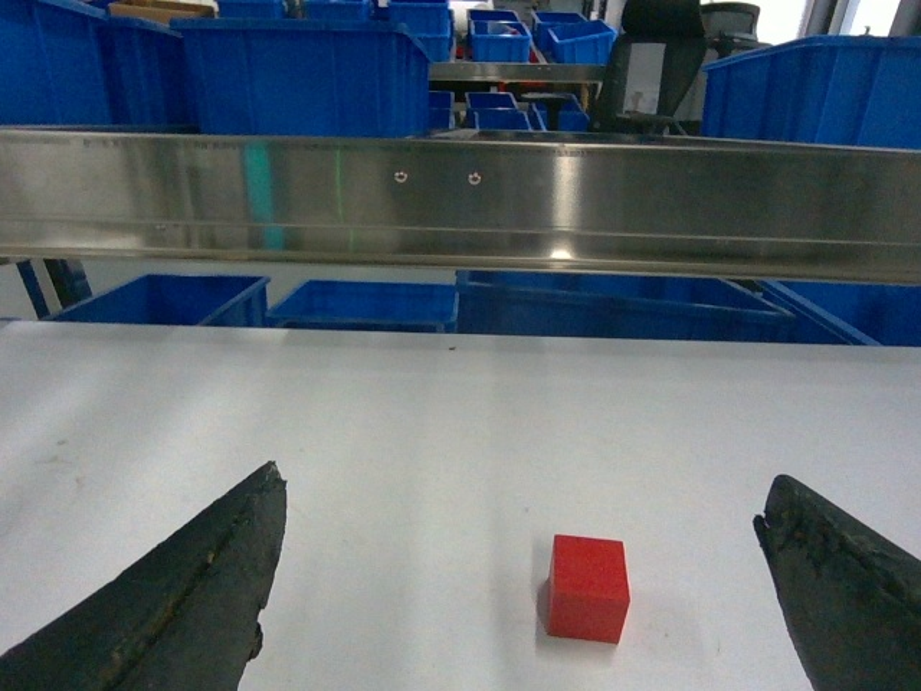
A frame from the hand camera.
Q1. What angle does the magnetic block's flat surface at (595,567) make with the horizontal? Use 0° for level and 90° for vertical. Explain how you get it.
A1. Normal (right, down, forward): (-0.05, -0.84, -0.55)
Up: (0.01, -0.87, -0.49)
Result: 5°.

